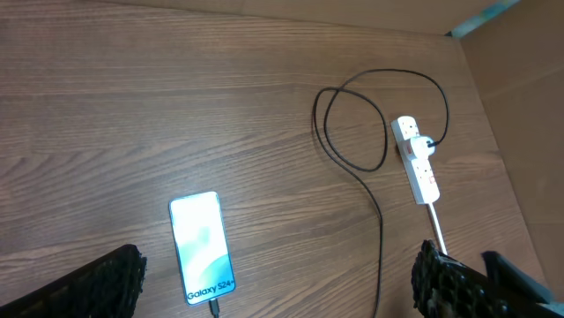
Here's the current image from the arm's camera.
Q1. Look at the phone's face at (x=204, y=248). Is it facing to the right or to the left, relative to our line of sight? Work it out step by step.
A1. Normal (right, down, forward): (0.39, -0.23, -0.89)
Result: Right

